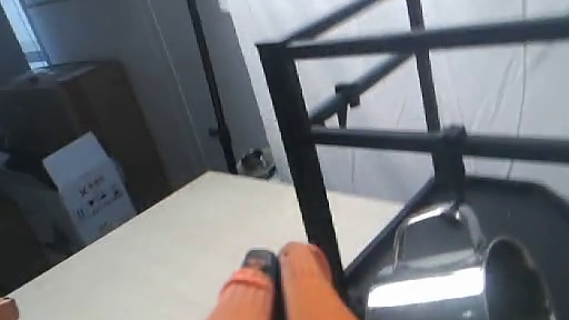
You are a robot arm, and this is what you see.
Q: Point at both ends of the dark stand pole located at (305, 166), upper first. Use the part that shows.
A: (272, 41) and (339, 295)
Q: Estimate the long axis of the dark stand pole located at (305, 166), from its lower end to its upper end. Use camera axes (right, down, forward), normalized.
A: (-0.25, -0.90, -0.37)
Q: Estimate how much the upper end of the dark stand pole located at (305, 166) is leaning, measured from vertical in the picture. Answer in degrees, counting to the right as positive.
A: -15
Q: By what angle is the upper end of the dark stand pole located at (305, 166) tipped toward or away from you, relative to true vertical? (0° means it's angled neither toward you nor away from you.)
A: 0 degrees
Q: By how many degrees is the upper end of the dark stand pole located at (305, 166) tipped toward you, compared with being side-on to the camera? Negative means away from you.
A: 24
